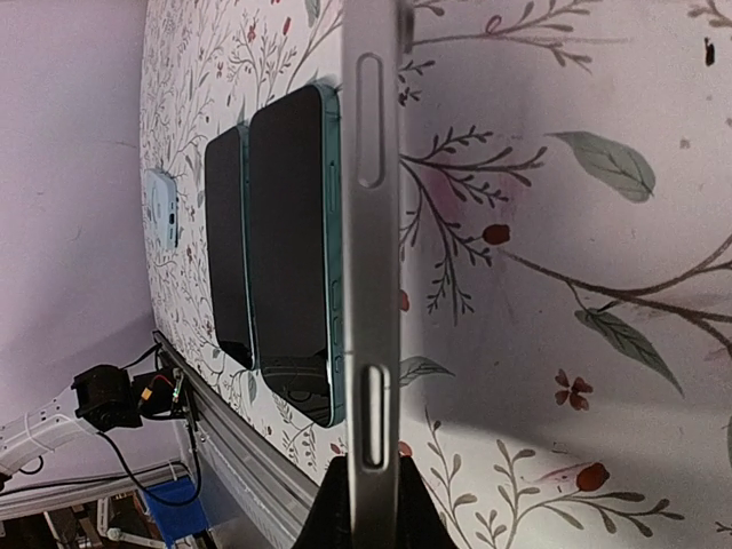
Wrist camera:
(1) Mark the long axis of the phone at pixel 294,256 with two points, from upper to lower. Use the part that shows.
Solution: 296,84 and 303,427
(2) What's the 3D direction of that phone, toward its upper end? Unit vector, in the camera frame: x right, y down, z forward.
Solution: (0.01, -0.98, -0.20)
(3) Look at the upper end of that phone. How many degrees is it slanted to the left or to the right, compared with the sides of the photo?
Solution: Left by 1 degree
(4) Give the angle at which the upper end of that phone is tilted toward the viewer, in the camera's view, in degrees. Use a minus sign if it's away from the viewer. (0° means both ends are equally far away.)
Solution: 11
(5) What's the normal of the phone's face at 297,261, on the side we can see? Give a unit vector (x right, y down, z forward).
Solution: (-0.76, 0.12, -0.64)
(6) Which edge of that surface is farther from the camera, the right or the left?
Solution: Left
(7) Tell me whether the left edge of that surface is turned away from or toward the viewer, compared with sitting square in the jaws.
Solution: Away
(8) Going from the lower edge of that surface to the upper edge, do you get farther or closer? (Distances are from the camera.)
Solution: Closer
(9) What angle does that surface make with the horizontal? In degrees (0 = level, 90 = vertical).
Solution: 1 degree
